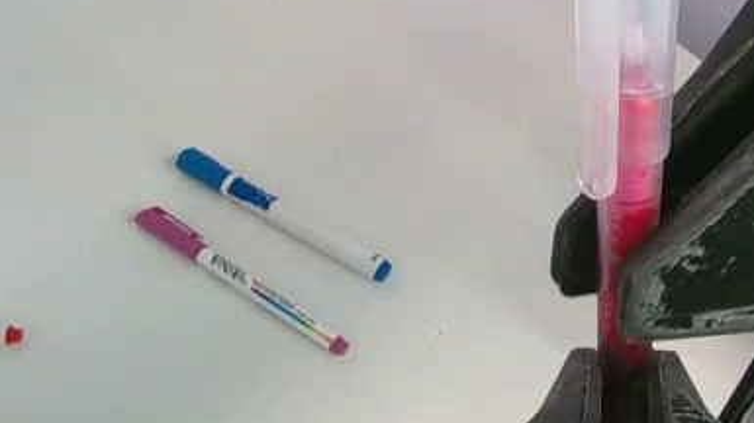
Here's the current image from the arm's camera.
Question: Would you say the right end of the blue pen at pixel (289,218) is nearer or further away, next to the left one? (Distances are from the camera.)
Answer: nearer

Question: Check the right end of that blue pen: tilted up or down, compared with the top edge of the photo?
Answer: down

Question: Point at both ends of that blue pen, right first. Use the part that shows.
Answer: (389,275) and (179,154)

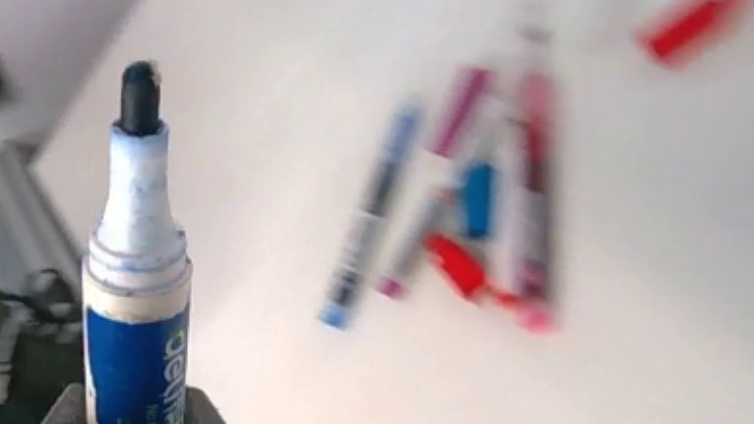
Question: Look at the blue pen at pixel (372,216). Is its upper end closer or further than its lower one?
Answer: further

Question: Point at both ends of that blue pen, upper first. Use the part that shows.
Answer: (416,100) and (330,325)

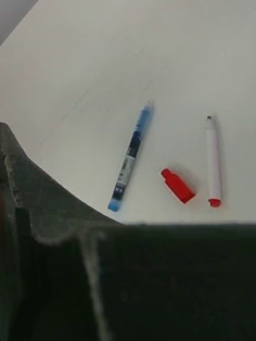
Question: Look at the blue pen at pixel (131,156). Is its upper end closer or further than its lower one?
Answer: further

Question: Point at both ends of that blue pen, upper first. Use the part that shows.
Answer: (149,102) and (112,210)

